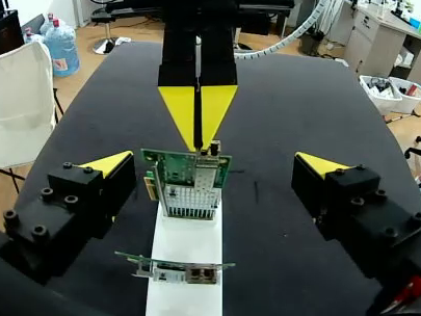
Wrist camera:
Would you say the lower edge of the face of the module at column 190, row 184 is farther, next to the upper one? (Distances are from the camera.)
yes
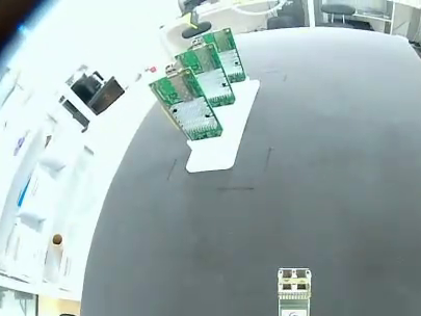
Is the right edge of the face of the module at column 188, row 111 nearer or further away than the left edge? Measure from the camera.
nearer
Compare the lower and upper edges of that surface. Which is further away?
the lower edge
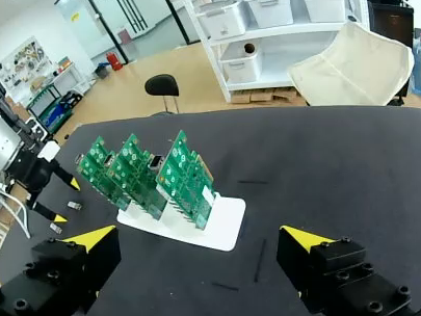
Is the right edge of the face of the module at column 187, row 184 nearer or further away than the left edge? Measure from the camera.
further away
